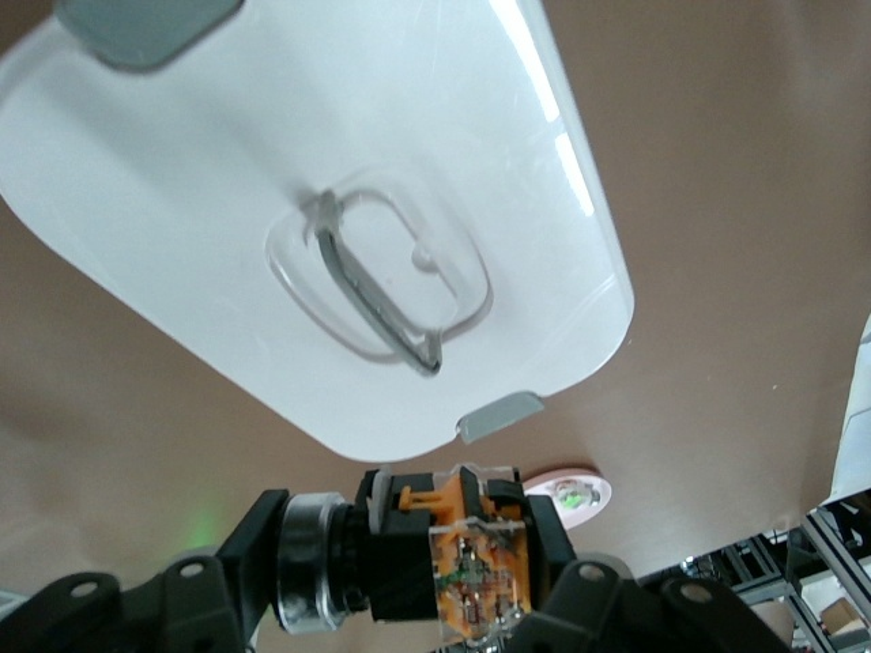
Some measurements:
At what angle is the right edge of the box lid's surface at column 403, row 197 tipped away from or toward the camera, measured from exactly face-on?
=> away by 7°
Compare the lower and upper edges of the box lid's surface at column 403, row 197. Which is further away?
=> lower
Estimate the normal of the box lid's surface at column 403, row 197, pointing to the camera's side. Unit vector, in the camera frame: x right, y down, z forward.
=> x=0.16, y=0.68, z=-0.71
